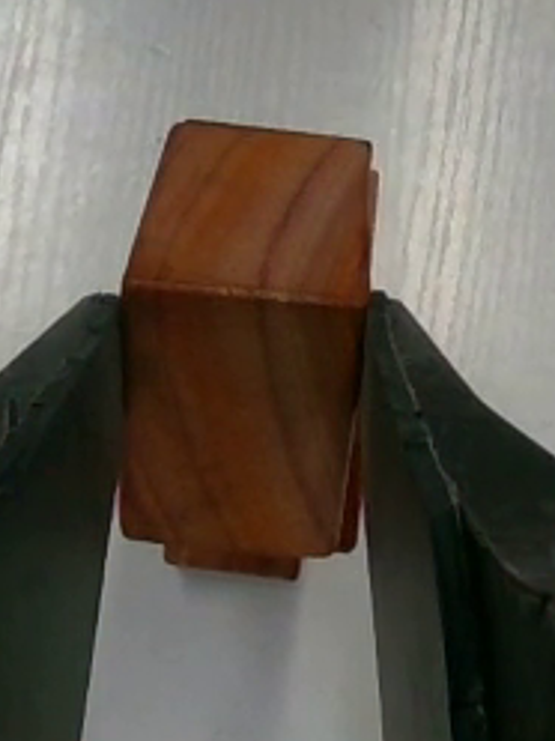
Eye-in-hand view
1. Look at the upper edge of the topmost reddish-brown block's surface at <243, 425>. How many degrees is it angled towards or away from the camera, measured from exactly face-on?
towards by 39 deg
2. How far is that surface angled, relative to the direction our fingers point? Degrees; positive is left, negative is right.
2
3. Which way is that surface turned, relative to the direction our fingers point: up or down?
up
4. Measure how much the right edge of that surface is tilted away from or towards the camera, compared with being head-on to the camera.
towards by 5 deg
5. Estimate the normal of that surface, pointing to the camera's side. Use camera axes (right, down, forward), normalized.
(-0.04, 0.60, -0.80)
